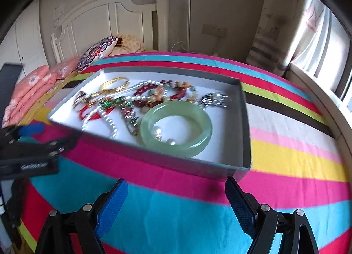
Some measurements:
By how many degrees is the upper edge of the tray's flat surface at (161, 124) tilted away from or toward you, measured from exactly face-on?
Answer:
43 degrees away
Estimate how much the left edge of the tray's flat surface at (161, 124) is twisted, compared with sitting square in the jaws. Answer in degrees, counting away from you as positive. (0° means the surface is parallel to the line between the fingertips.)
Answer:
0
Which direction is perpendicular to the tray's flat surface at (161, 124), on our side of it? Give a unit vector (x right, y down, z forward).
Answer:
x=0.00, y=-0.67, z=-0.74
